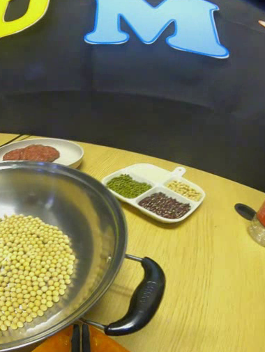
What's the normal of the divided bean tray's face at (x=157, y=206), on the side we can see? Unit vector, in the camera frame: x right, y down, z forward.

x=0.15, y=-0.87, z=-0.47

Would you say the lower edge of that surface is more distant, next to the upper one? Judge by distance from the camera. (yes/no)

No.

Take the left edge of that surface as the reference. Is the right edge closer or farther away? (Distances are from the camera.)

Farther away.

